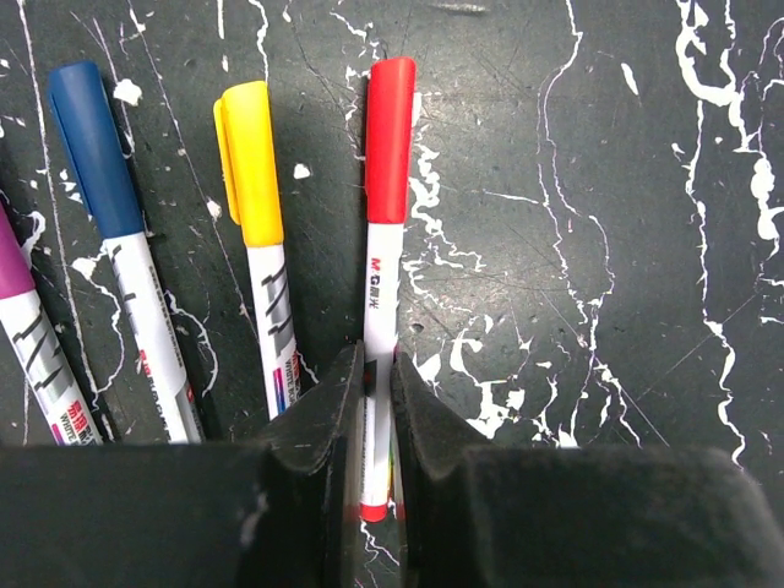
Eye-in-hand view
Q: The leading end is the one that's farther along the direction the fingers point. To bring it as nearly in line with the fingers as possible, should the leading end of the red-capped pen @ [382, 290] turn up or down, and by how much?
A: turn it down by 58 degrees
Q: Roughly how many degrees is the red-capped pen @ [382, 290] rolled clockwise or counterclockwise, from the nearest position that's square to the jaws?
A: clockwise by 2 degrees
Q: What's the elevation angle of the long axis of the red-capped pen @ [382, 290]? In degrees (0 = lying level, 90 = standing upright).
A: 2 degrees
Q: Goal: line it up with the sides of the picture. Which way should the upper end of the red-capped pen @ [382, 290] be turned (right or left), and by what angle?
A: turn it left by 2 degrees
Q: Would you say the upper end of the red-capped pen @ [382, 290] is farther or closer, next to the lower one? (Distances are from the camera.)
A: closer
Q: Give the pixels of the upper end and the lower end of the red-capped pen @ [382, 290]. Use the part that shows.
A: [391, 57] and [373, 521]
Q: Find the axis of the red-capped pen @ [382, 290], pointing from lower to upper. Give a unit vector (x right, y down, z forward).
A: [0.04, -0.95, -0.29]
